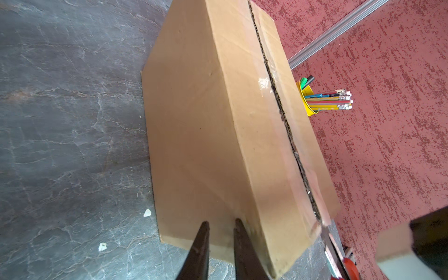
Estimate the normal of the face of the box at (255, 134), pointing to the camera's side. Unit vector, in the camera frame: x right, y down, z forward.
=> x=0.61, y=-0.32, z=-0.72
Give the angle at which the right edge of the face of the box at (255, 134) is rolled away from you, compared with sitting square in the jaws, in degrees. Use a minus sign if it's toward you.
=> 37
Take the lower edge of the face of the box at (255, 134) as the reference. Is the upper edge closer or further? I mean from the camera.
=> Further
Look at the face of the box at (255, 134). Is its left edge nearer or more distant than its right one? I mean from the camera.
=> Nearer
